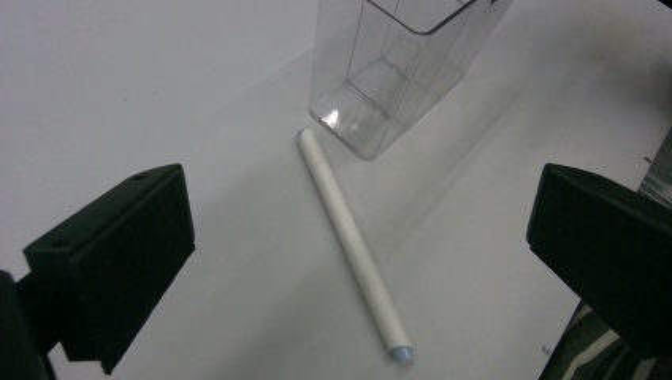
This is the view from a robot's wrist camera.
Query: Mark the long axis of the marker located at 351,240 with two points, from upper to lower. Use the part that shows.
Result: 301,130 and 407,362
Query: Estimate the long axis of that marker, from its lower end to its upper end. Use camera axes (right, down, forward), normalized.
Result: (-0.39, -0.84, 0.36)
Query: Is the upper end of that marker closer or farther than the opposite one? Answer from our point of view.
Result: farther
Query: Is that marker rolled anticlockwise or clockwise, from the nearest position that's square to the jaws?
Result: anticlockwise
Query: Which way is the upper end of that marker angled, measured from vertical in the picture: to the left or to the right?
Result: to the left
